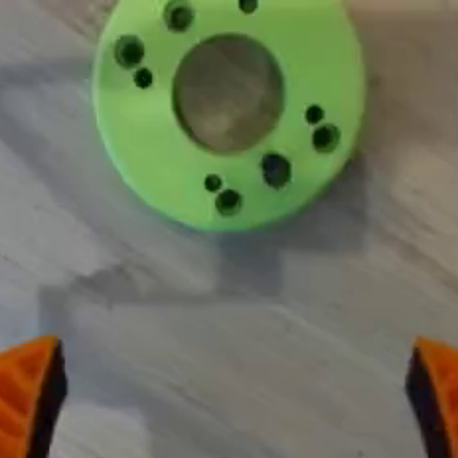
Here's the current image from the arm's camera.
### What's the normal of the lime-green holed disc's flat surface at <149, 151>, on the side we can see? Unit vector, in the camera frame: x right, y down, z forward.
(0.05, 0.21, -0.98)

